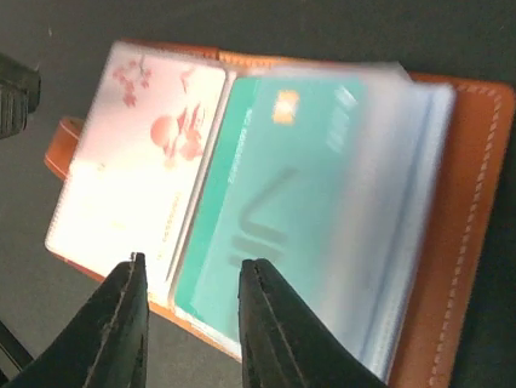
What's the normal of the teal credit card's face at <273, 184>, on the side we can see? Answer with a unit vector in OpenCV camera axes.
[-0.43, -0.14, -0.89]
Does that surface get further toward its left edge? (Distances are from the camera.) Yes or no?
Yes.
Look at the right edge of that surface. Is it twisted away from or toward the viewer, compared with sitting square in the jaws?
Toward.
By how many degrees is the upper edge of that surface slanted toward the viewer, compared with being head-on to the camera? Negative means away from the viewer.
-10
